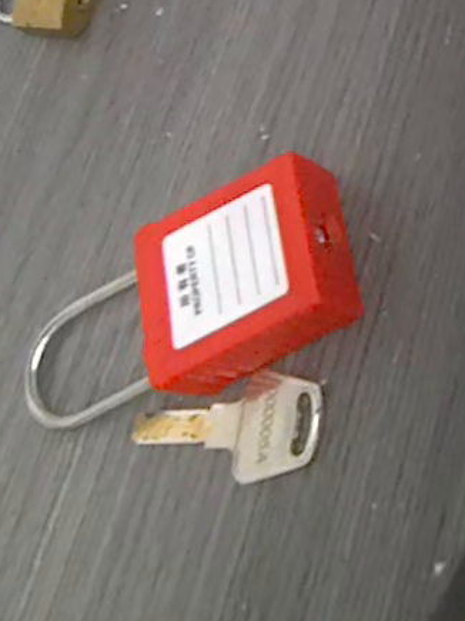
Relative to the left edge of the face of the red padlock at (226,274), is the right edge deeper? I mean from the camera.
No.

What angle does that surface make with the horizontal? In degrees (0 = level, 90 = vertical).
1°.

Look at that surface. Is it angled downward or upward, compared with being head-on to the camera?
Up.

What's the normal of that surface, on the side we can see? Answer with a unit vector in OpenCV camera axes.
[-0.61, -0.20, -0.77]

